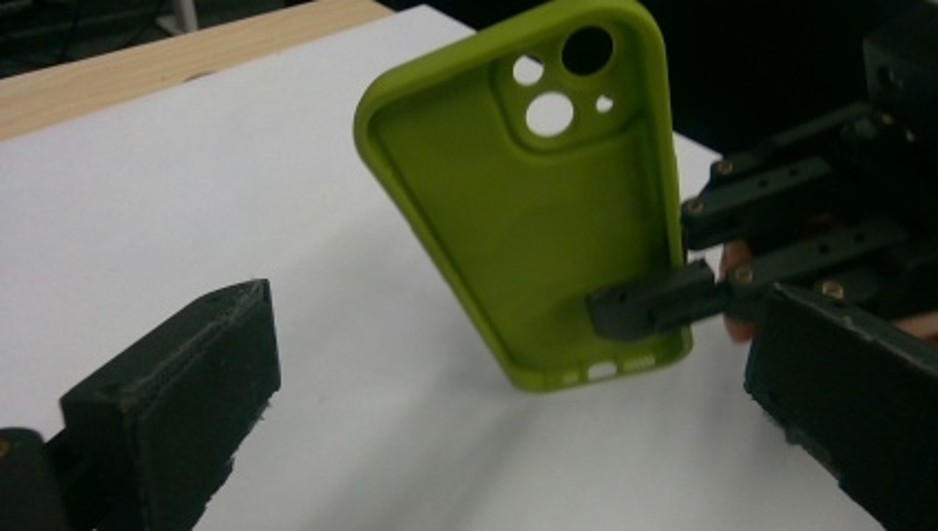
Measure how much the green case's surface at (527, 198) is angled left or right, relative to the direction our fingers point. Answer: 5° right
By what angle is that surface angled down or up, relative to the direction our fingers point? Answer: 25° down
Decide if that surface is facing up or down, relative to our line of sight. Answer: Down
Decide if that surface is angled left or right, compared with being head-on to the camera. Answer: Right
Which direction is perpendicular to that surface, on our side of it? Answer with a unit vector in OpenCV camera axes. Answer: x=0.08, y=0.68, z=-0.73
